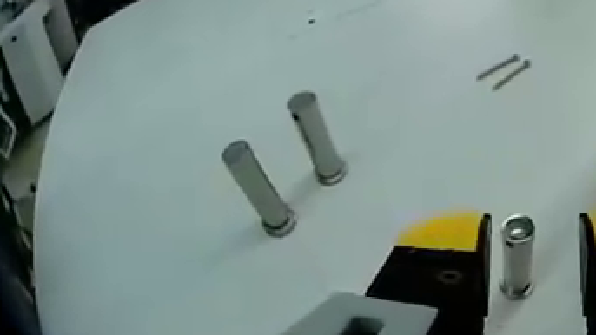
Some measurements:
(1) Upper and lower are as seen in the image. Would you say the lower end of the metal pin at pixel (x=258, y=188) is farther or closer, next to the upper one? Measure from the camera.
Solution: farther
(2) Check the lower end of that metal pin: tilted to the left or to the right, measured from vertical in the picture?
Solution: right
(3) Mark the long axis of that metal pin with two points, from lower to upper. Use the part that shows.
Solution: (x=288, y=232) and (x=231, y=142)
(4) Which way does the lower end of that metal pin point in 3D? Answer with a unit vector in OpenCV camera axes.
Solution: (0.35, 0.68, 0.65)
